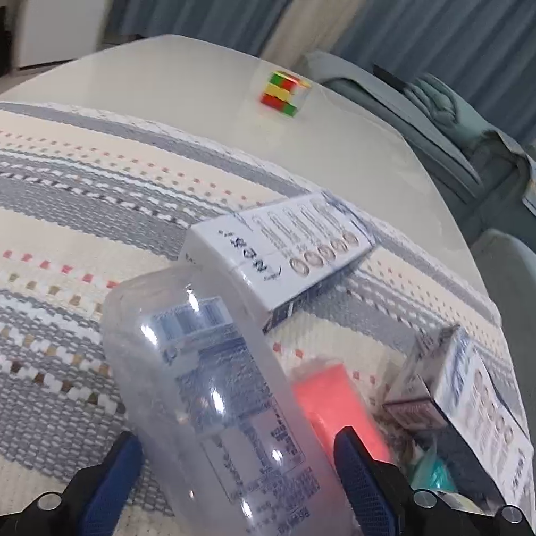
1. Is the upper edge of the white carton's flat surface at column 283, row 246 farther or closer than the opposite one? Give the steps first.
Normal (right, down, forward): x=0.45, y=-0.61, z=-0.65
Result: Farther
